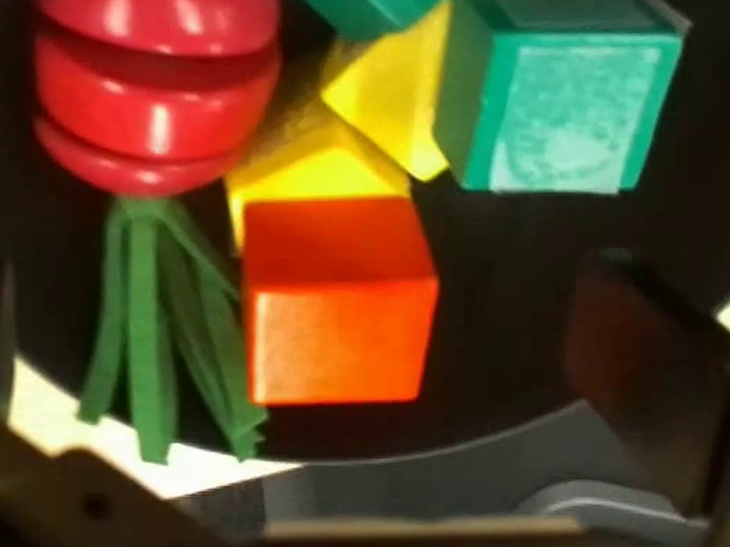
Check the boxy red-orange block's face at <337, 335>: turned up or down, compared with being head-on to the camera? down
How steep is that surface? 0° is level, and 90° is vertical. 3°
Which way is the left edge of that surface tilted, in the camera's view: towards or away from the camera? towards
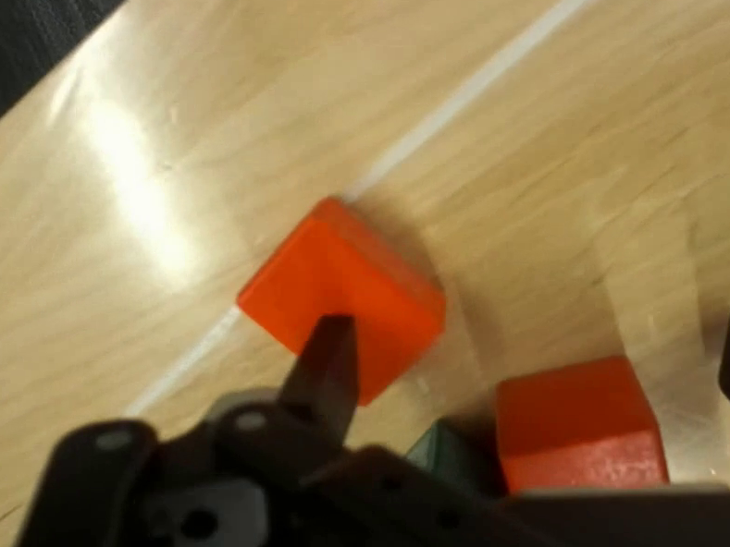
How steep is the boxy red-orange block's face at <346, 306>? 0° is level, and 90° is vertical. 2°
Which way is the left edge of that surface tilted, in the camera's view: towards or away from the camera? away
